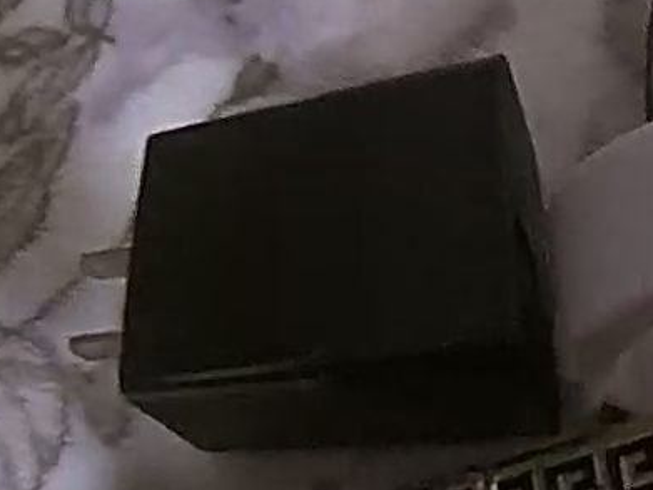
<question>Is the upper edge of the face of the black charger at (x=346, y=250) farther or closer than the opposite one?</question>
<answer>farther</answer>
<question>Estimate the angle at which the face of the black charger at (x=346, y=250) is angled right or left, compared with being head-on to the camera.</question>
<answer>left by 24 degrees</answer>
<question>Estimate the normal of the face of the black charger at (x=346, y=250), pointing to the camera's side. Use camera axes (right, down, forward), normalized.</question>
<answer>x=-0.38, y=-0.44, z=-0.81</answer>
